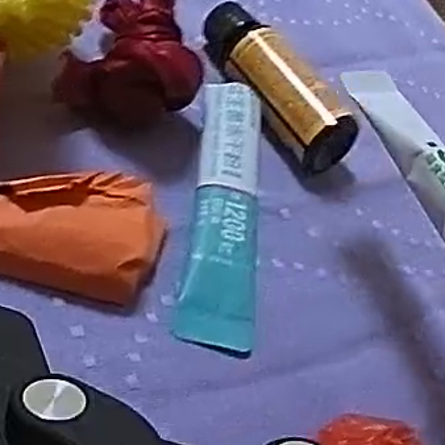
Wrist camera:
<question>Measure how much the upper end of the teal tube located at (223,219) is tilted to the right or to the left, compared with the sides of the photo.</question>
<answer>to the right by 4°</answer>
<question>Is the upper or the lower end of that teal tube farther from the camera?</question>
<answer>the upper end</answer>
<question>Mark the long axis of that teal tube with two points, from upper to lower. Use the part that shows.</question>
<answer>(229,83) and (209,354)</answer>
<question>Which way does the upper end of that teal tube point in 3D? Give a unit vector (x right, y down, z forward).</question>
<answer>[0.05, -0.81, 0.58]</answer>
